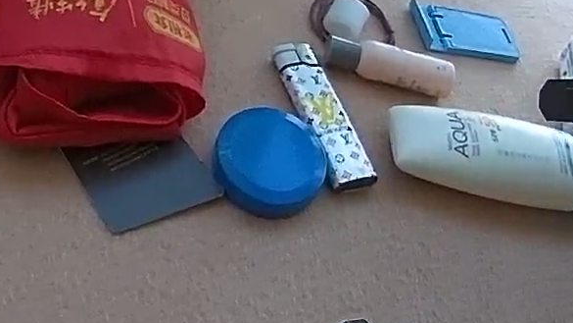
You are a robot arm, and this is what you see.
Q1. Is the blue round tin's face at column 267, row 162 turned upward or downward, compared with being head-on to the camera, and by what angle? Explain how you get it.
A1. Normal (right, down, forward): (0.30, -0.52, -0.80)
Result: 33 degrees up

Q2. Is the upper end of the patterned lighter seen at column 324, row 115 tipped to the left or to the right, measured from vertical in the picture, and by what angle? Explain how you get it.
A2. Ends: upper column 284, row 42; lower column 361, row 189
Result: 28 degrees left

